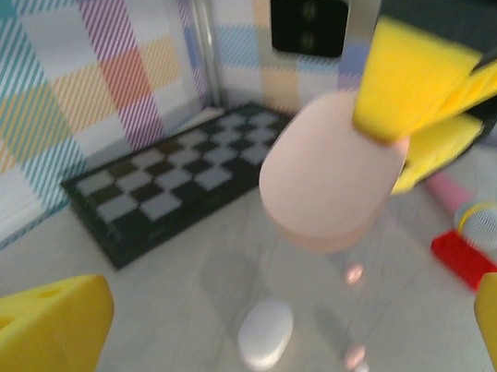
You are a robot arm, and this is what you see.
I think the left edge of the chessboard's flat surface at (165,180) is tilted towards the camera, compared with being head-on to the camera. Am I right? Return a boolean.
false
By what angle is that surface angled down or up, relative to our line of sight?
56 degrees up
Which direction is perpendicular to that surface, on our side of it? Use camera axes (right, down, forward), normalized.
x=-0.13, y=-0.80, z=-0.59
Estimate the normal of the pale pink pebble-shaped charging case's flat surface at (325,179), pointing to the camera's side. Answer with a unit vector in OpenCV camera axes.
x=-0.20, y=-0.38, z=-0.90
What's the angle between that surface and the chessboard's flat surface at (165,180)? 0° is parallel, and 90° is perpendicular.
31 degrees
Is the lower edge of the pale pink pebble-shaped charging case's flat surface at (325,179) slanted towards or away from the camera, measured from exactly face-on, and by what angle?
23 degrees towards the camera
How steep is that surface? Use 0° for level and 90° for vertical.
31 degrees
